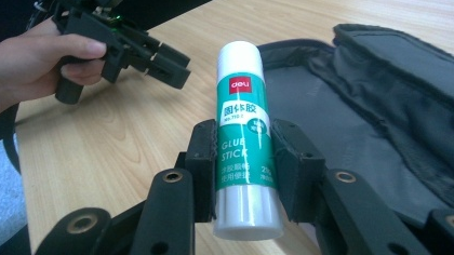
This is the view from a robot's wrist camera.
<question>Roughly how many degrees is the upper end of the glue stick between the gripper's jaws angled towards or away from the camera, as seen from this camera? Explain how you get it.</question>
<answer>Ends: upper (239, 41); lower (249, 240)
Axis, lower to upper (right, down, forward): (0.00, -0.83, 0.56)
Result: 37° away from the camera</answer>
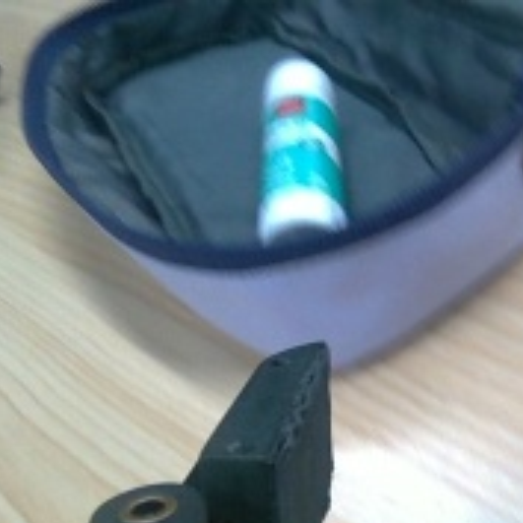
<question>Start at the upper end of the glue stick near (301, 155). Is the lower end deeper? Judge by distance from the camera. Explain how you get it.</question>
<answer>Ends: lower (307, 244); upper (296, 59)
Axis, upper to lower (right, down, forward): (-0.02, 0.66, -0.75)
Result: no</answer>
